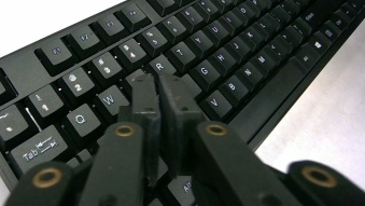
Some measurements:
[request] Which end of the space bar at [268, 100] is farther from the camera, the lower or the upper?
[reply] upper
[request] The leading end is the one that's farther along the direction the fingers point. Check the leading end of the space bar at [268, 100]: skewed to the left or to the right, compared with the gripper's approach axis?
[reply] right
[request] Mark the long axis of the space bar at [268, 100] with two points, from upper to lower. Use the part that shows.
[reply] [302, 62] and [237, 135]
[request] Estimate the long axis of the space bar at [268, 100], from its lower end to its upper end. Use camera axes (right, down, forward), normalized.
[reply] [0.65, -0.56, 0.51]
